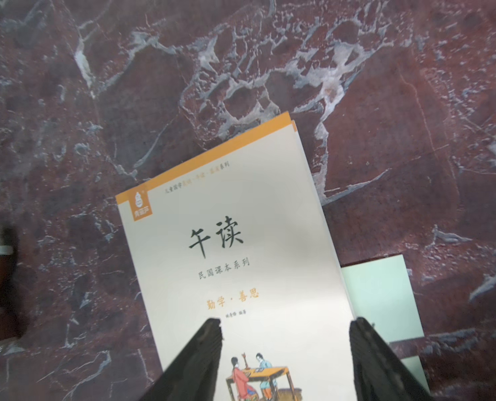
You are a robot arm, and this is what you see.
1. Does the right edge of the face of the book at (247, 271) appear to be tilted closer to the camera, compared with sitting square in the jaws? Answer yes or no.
Yes.
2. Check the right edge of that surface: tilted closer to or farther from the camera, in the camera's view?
Closer to the camera.
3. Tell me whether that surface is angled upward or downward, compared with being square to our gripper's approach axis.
Upward.
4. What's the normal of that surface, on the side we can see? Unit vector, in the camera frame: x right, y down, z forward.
(-0.36, 0.03, -0.93)
